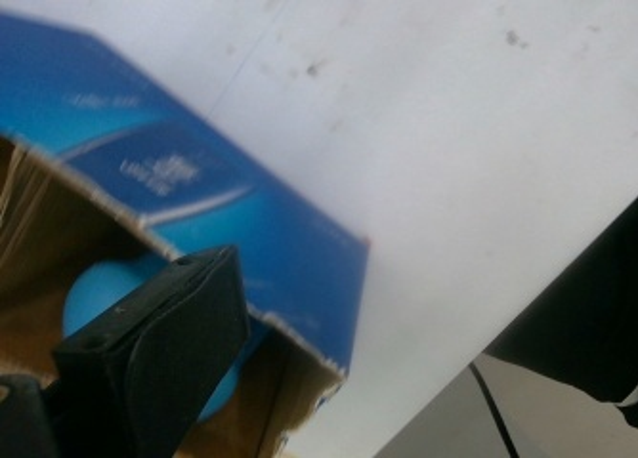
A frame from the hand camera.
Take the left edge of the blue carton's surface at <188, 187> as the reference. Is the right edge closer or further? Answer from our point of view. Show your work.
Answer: Normal (right, down, forward): [0.60, -0.73, -0.33]
Result: Further
